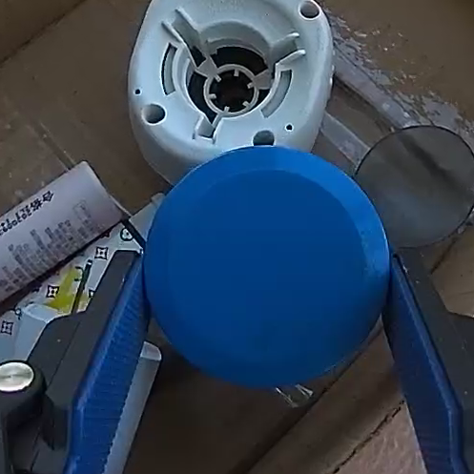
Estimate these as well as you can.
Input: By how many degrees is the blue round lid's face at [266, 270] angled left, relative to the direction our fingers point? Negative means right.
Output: 0
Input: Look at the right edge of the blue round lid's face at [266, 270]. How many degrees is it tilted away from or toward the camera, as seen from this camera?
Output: 0°
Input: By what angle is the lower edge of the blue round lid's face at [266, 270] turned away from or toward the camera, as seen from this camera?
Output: 5° away
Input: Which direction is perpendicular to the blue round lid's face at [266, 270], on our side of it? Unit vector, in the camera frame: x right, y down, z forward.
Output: [-0.04, 0.02, -1.00]
